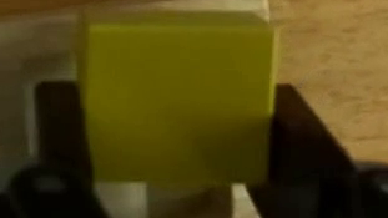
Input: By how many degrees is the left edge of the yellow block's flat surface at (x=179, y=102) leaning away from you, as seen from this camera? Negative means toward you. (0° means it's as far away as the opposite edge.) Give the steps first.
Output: Normal (right, down, forward): x=0.23, y=0.29, z=-0.93
Result: -13
